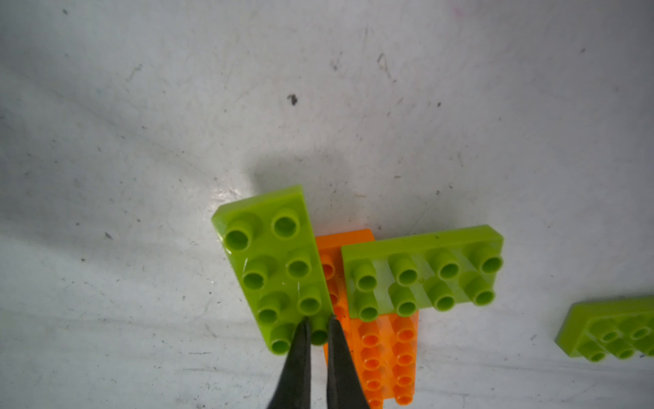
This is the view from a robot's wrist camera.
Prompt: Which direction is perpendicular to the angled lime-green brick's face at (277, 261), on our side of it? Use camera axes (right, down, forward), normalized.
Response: (0.13, 0.35, -0.93)

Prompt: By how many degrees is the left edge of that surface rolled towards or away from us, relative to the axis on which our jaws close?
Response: towards by 7 degrees

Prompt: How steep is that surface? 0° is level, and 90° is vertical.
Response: 5 degrees

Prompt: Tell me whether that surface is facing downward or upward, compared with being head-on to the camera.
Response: down

